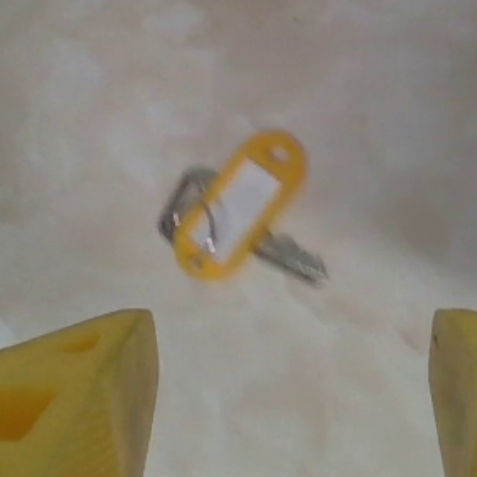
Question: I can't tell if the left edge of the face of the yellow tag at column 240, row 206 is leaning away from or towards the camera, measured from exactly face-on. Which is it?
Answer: Away from the camera.

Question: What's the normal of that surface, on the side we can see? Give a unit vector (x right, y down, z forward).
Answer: x=-0.29, y=-0.13, z=-0.95

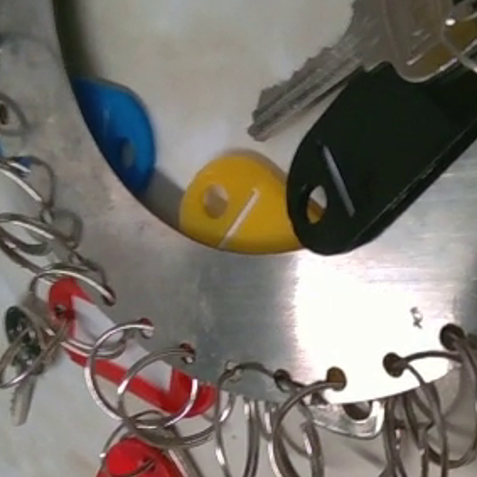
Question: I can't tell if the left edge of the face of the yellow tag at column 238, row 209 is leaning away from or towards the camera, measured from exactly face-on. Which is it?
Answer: Away from the camera.

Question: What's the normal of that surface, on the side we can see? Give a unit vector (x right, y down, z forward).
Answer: x=-0.60, y=0.03, z=-0.80

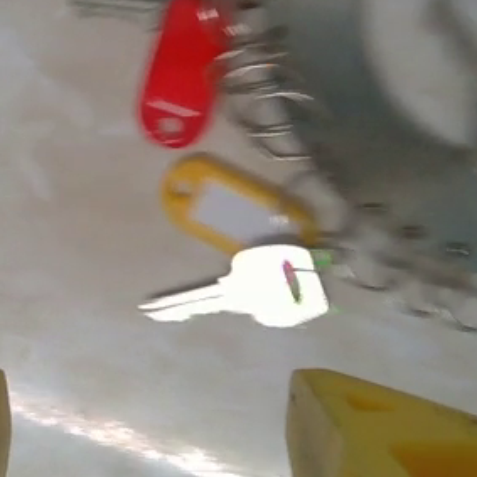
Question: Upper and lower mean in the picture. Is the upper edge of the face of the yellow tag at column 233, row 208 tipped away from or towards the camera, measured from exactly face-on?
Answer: Towards the camera.

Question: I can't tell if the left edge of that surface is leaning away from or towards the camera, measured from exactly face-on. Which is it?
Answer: Away from the camera.

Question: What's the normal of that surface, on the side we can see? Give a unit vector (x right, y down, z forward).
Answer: x=-0.18, y=0.23, z=-0.96

